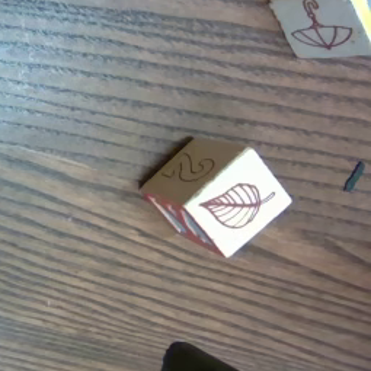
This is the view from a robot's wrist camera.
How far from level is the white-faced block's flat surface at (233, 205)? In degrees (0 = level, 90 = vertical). 3°
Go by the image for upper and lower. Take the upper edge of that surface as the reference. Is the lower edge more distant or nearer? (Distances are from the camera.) More distant
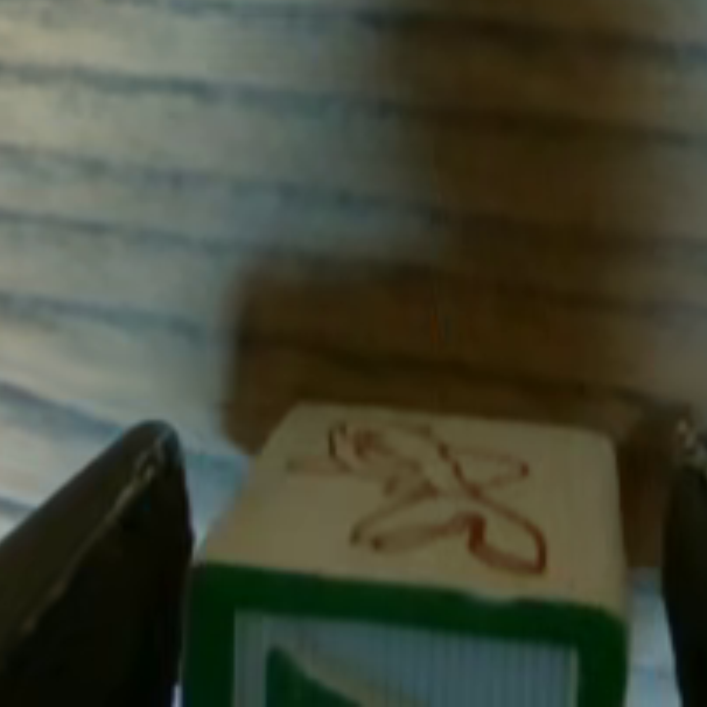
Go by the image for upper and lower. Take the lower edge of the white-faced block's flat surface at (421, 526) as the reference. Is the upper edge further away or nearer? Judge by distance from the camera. Further away
